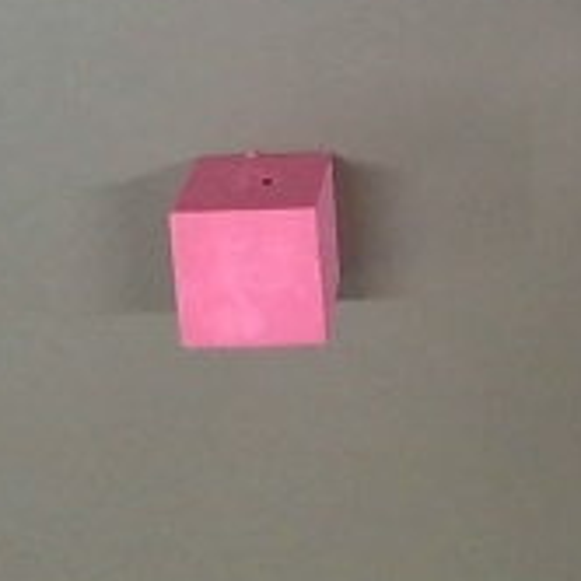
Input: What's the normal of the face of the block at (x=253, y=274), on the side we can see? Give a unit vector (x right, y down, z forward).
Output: x=-0.12, y=0.44, z=-0.89
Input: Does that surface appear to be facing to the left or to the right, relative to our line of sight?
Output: left
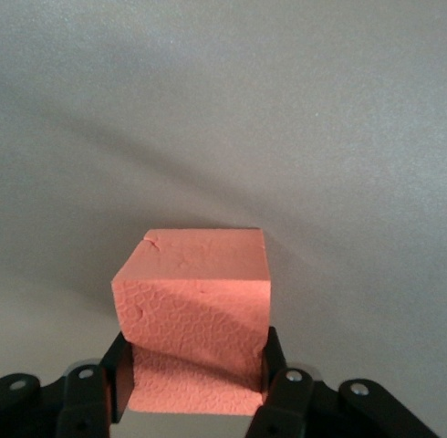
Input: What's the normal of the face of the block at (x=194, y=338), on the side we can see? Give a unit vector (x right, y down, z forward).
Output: x=-0.02, y=0.31, z=-0.95
